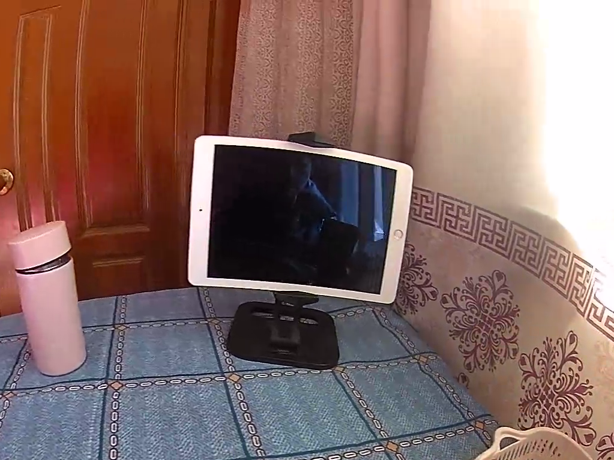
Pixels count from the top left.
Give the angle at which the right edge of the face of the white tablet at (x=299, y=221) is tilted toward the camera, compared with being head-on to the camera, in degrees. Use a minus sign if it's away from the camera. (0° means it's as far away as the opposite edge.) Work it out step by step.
Normal (right, down, forward): (0.17, 0.07, -0.98)
Result: -9
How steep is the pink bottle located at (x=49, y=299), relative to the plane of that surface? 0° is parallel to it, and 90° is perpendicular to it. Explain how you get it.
Ends: upper (x=38, y=225); lower (x=65, y=373)
Axis, lower to upper (right, down, forward): (0.16, -0.96, -0.22)
Other normal: (0.17, 0.07, -0.98)
Result: 10 deg.
